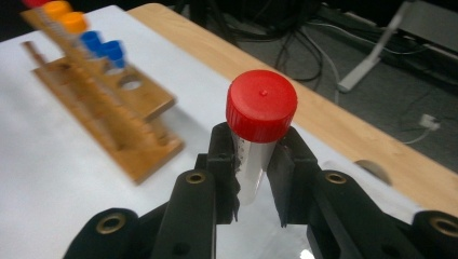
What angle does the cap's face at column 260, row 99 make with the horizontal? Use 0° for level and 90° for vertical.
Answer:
8 degrees
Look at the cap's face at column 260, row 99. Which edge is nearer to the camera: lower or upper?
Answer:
lower
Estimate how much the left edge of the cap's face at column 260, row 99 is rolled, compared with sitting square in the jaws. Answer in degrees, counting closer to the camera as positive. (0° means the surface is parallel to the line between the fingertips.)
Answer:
-2
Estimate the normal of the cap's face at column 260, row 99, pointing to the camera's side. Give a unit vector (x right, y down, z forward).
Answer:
(-0.02, -0.51, -0.86)
